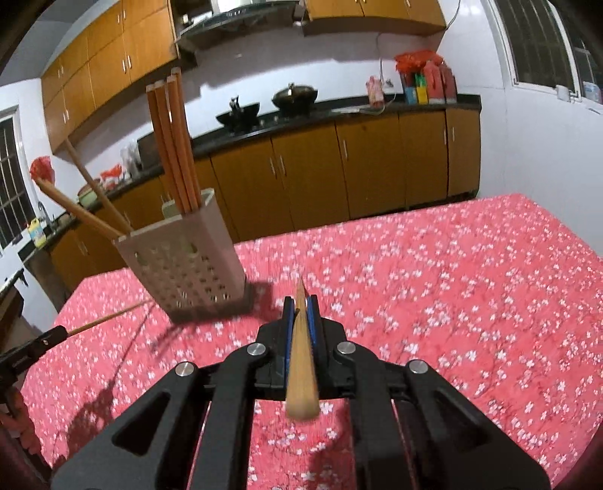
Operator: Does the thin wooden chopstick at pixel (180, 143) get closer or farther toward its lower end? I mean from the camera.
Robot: Farther
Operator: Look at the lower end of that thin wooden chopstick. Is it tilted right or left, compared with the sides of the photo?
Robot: Right
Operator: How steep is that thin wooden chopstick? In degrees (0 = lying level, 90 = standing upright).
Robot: 61°
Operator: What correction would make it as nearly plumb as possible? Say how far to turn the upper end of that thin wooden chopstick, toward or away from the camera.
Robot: Turn it away from the camera by 28°
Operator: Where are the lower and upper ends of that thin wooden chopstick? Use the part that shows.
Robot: (195, 211) and (172, 75)
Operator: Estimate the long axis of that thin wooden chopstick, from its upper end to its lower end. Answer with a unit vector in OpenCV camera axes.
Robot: (-0.14, 0.59, 0.79)
